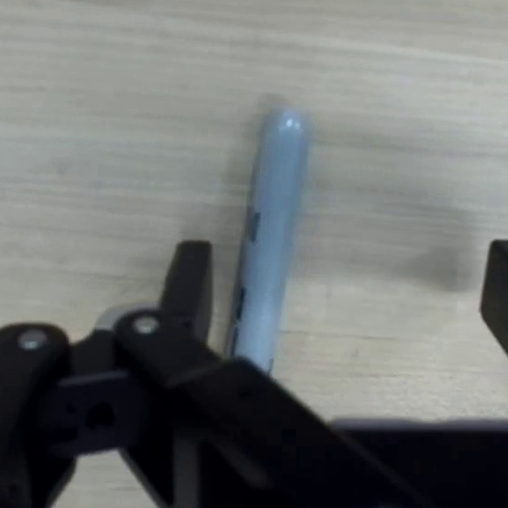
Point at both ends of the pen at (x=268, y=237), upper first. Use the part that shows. (x=291, y=108) and (x=246, y=368)
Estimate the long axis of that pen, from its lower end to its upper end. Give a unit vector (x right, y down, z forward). [0.16, -0.95, -0.26]
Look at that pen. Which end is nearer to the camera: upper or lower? upper
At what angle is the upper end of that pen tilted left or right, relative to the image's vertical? 10° right
